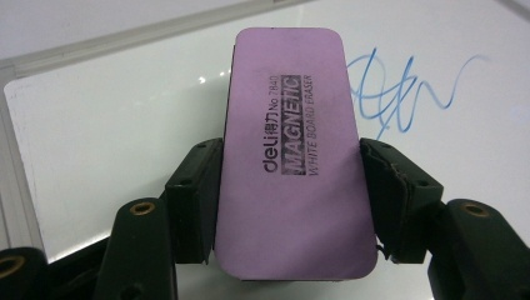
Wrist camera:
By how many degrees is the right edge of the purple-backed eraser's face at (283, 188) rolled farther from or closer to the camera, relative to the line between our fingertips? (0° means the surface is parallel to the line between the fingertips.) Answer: closer to the camera by 1 deg
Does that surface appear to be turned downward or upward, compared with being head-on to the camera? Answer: upward
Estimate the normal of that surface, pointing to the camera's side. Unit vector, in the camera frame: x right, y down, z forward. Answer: x=-0.01, y=-0.34, z=-0.94
